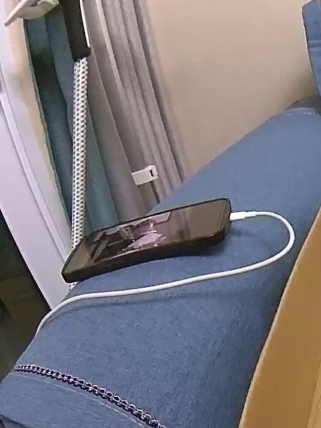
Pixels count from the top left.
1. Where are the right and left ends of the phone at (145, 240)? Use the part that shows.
(233, 218) and (59, 268)
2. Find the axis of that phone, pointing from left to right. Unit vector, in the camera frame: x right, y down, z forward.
(0.94, -0.21, -0.26)
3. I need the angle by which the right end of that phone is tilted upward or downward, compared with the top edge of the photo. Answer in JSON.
{"direction": "up", "degrees": 16}
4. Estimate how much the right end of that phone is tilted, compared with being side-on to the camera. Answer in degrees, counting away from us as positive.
-19
